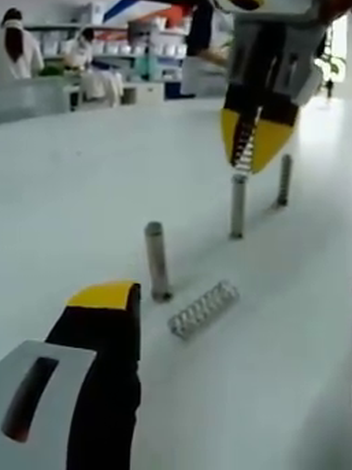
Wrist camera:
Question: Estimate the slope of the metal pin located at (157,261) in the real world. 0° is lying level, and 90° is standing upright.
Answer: 88°

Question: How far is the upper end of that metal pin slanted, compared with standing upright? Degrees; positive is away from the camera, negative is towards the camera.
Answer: -2

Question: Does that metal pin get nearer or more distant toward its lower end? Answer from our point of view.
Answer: more distant

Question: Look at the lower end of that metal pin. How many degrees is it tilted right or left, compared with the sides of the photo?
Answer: right by 8°

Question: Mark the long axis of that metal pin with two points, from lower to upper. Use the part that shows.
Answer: (163,301) and (152,222)

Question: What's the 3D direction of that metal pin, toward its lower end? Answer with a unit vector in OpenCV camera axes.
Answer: (0.04, 0.83, 0.56)

